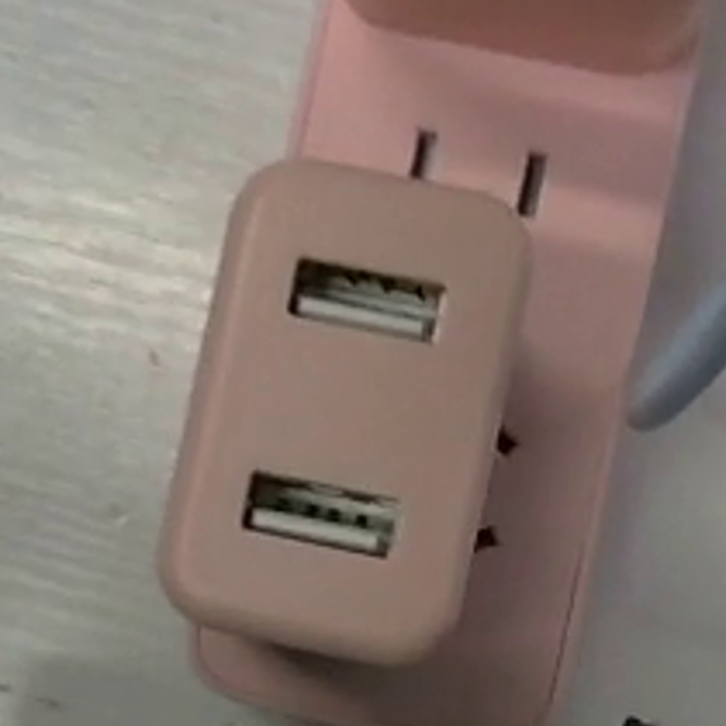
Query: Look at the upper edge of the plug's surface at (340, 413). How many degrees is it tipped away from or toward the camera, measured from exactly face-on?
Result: away by 8 degrees
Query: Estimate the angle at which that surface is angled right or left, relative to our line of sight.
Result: left by 2 degrees
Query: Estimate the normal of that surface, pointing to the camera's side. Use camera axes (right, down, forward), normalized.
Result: (-0.02, -0.18, -0.98)
